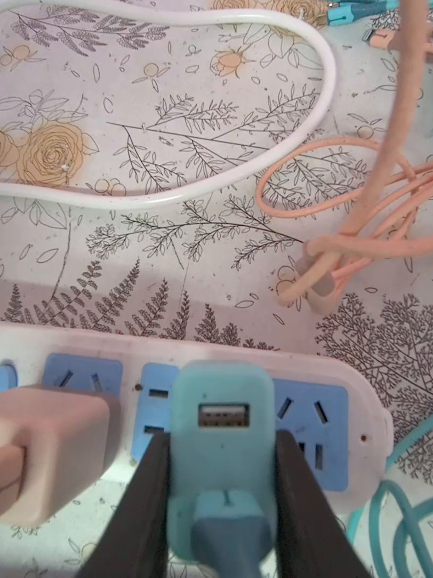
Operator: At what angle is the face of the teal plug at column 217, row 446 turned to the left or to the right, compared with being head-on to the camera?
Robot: Left by 1°
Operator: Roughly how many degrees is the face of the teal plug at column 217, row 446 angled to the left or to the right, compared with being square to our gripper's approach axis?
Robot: Left by 1°
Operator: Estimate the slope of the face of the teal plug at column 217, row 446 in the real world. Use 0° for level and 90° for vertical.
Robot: 5°
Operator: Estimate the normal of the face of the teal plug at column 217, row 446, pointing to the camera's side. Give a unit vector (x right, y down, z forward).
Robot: x=-0.02, y=-0.15, z=-0.99
